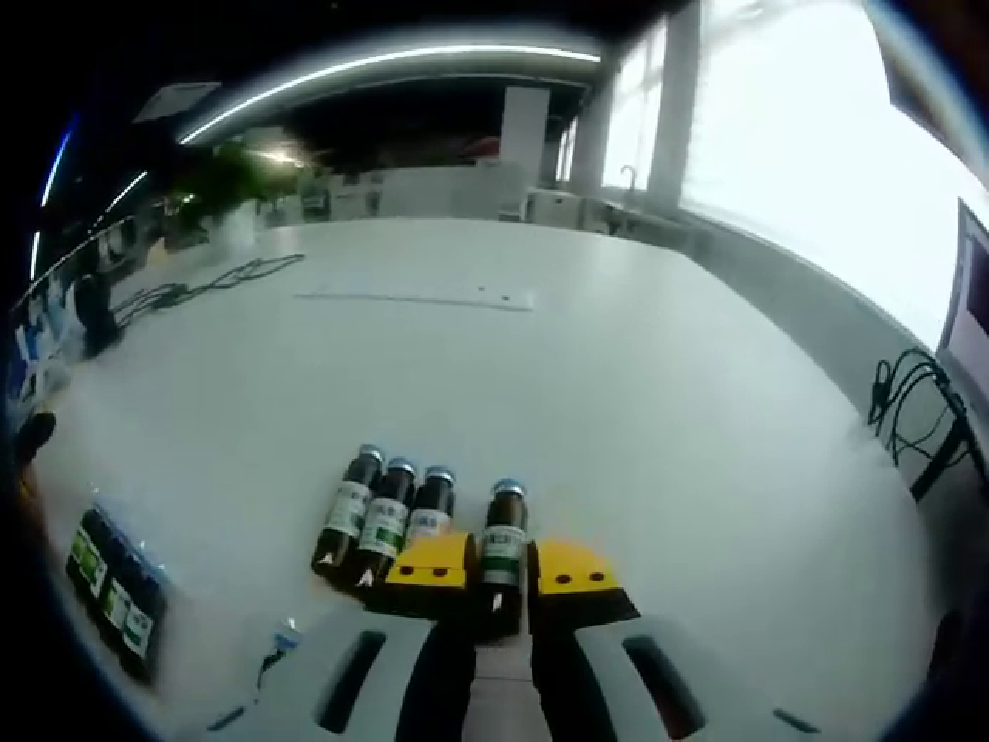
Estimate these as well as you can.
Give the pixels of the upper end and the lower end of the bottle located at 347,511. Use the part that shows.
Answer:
374,446 and 323,576
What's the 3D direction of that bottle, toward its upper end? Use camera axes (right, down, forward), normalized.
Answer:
[0.09, -0.56, 0.82]
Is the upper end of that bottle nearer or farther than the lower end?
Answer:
Farther
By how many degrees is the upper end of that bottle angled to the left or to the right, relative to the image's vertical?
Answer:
21 deg to the right
